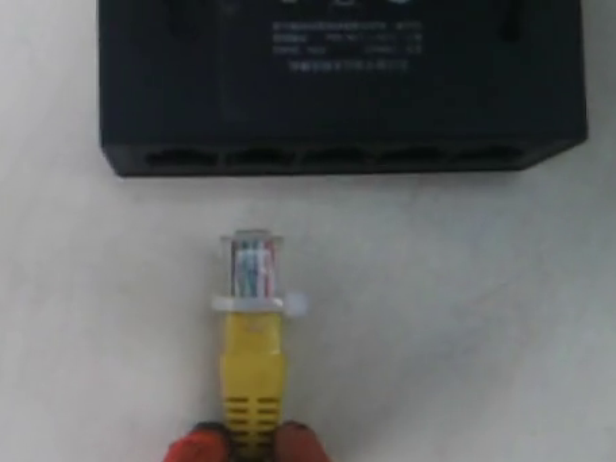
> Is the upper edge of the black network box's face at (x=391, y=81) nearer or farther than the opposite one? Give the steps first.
Normal (right, down, forward): [0.15, -0.09, -0.98]
Result: Farther
